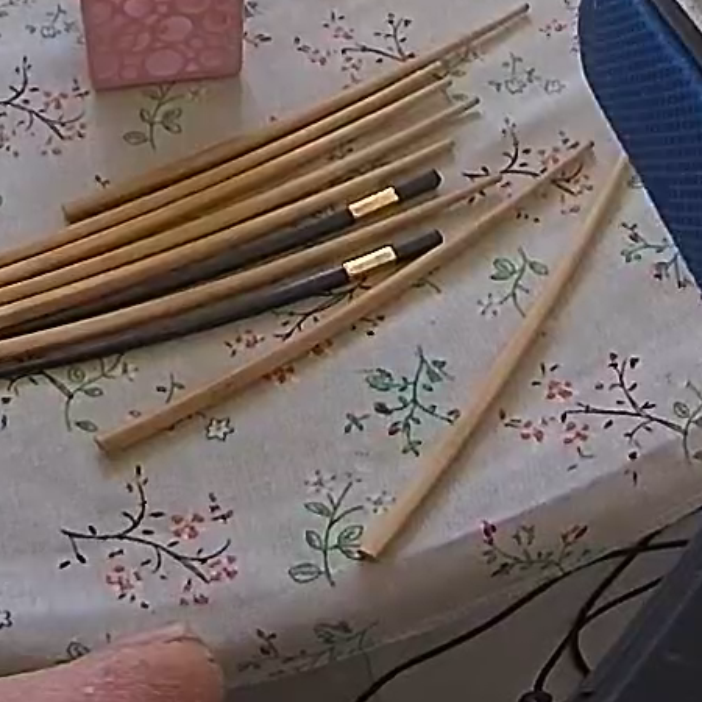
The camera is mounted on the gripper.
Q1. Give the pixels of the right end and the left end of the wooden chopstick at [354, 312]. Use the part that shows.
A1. [588, 143] and [101, 450]

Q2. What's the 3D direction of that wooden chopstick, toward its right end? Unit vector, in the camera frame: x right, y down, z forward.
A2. (0.78, -0.53, 0.34)

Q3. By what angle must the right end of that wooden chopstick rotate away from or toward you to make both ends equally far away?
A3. Turn it 23 deg toward me.

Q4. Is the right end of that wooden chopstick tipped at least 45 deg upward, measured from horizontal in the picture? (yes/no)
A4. No.

